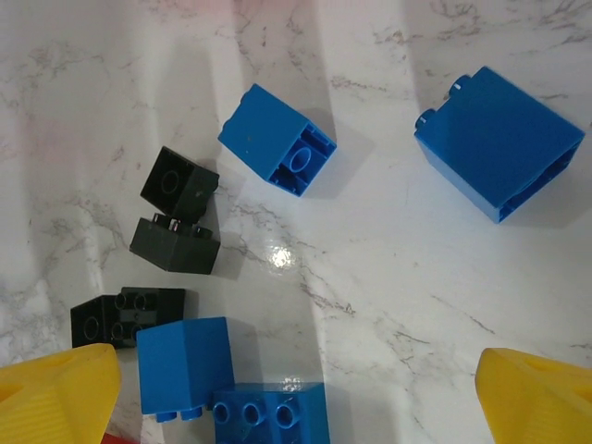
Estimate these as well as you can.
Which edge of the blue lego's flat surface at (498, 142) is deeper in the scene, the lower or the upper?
Upper.
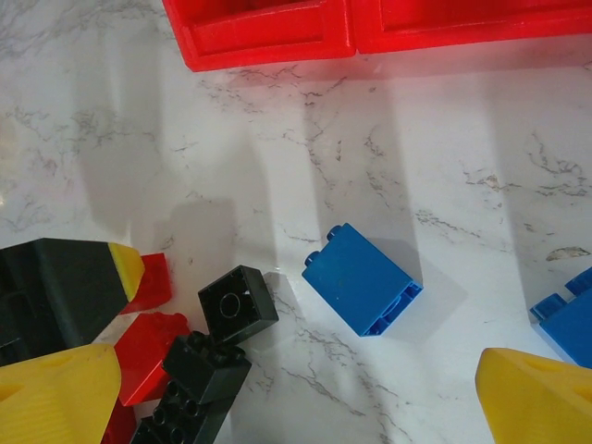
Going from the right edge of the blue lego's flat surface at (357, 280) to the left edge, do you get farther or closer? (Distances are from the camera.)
Farther.
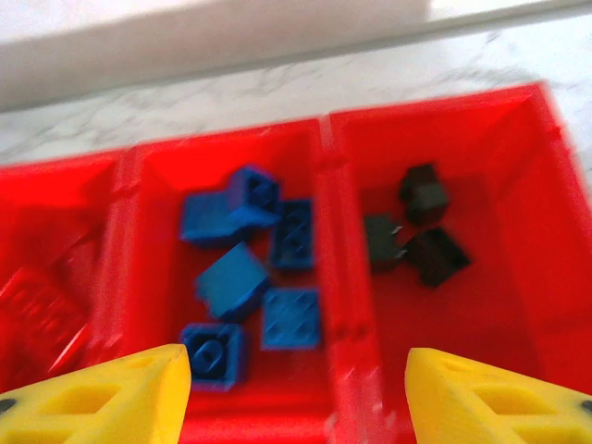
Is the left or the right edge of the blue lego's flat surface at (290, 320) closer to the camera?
Right.
